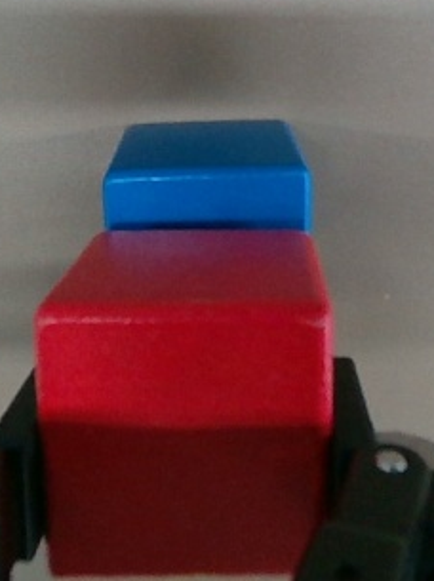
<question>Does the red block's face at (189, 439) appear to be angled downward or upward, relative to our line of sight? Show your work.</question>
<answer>Normal (right, down, forward): (-0.02, 0.27, -0.96)
Result: downward</answer>
